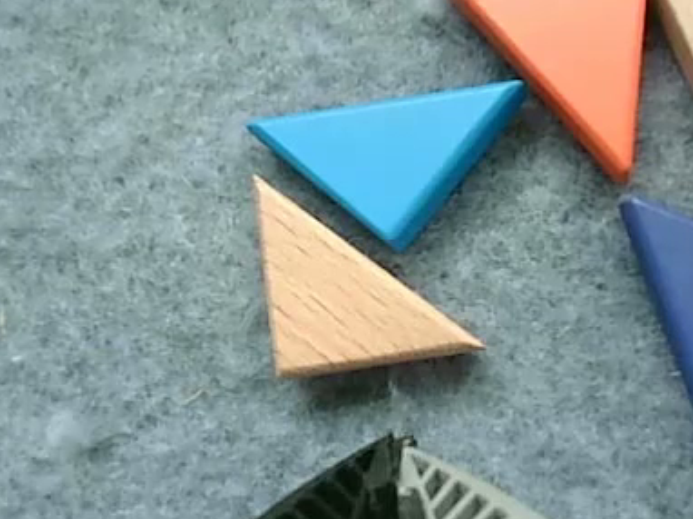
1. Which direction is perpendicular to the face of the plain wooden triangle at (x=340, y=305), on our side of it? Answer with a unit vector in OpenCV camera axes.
x=-0.26, y=-0.18, z=-0.95
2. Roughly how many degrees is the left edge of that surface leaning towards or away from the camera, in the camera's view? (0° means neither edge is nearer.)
away by 15°
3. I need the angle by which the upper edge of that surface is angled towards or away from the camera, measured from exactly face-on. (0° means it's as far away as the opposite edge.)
away by 8°
